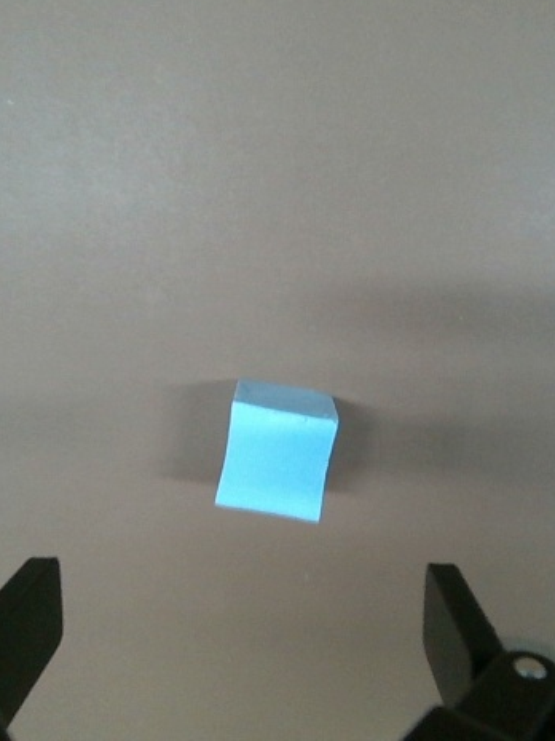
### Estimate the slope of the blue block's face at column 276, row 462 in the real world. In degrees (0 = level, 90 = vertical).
3°.

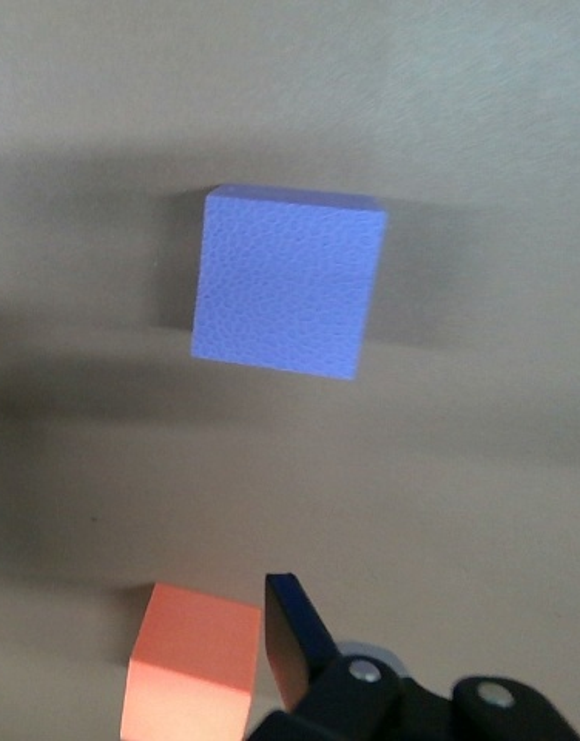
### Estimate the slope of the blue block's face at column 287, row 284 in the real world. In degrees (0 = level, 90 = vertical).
1°.

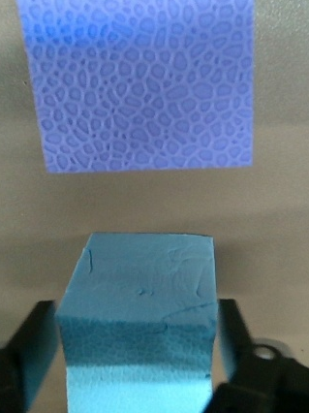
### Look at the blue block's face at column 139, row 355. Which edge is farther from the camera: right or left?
The left edge.

